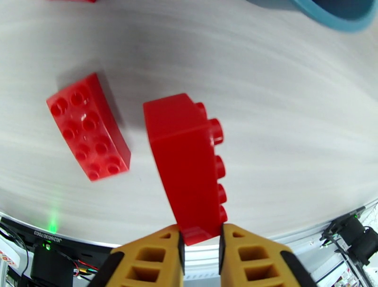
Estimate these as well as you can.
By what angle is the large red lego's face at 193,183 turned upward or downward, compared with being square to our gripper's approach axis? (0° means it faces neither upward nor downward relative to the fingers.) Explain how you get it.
Normal (right, down, forward): x=0.17, y=0.46, z=-0.87
Fingers: x=0.02, y=-0.48, z=0.88
Result: 0 degrees
